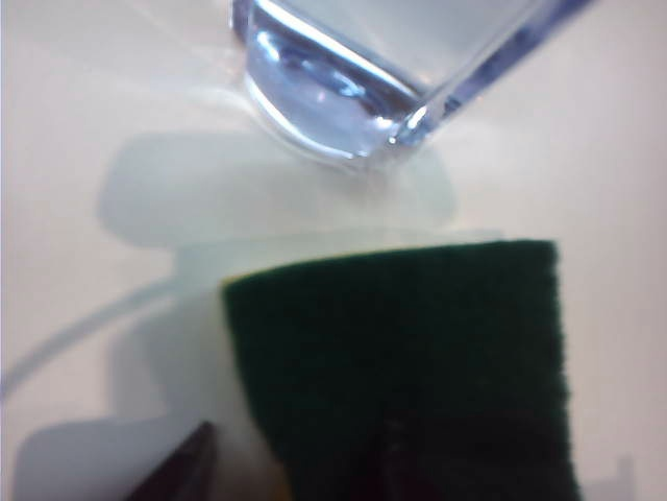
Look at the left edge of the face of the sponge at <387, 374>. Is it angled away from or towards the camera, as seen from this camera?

Towards.

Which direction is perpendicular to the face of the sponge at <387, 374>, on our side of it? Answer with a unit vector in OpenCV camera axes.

[0.17, -0.02, -0.99]

